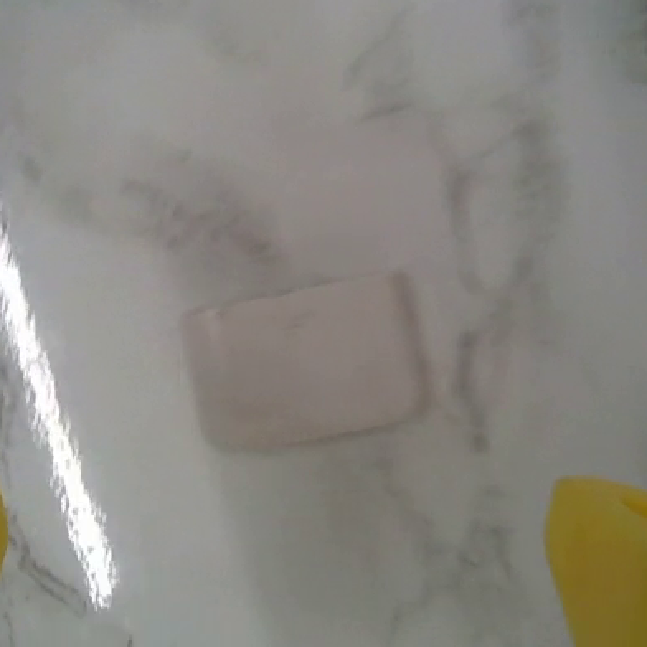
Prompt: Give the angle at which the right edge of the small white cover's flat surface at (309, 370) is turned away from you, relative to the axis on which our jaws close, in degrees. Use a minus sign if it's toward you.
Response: -2

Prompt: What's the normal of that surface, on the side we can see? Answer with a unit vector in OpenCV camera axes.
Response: x=0.03, y=0.06, z=-1.00

